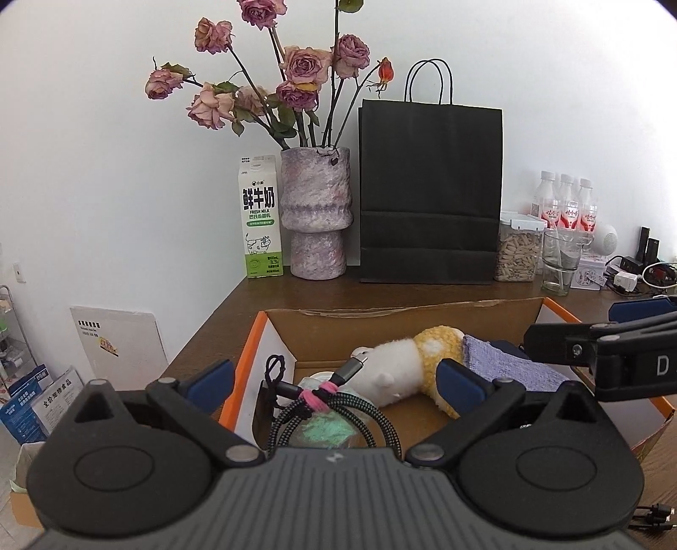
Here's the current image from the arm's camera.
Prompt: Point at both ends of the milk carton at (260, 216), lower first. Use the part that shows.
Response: (265, 276) and (256, 156)

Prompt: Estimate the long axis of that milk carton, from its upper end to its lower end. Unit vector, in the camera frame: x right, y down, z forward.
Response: [0.03, 0.95, 0.32]

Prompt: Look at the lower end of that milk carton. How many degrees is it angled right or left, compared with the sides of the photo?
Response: right by 5 degrees

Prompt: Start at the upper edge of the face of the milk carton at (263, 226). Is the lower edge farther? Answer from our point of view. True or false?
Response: true

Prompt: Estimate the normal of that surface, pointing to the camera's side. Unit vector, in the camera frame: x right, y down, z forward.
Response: [0.16, 0.31, -0.94]

